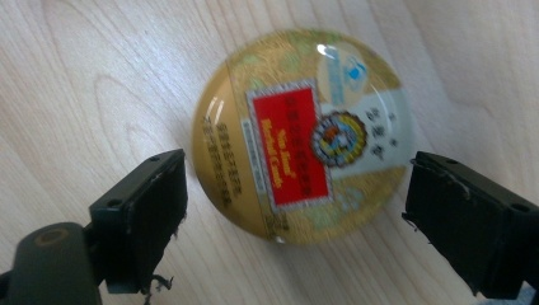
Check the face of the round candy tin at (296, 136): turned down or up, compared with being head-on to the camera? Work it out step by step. Normal (right, down, forward): (0.02, 0.28, -0.96)
Result: Down
